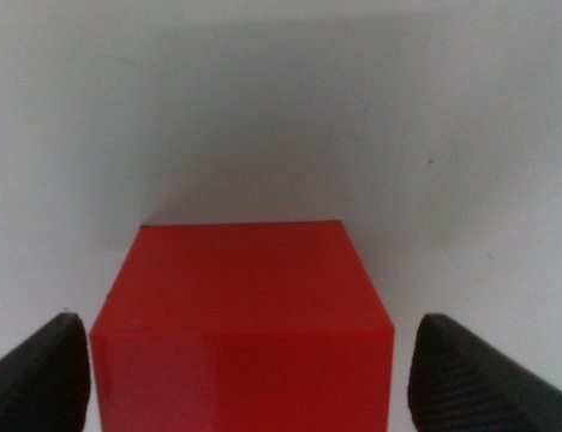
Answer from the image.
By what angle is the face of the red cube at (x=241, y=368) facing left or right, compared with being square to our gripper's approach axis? Right by 1 deg
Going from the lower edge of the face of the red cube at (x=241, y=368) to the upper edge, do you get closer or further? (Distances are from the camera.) Closer
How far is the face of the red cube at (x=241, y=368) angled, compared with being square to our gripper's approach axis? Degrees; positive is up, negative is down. 3
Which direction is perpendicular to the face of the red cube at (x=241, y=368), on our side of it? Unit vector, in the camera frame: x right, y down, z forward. (0.12, 0.31, -0.94)
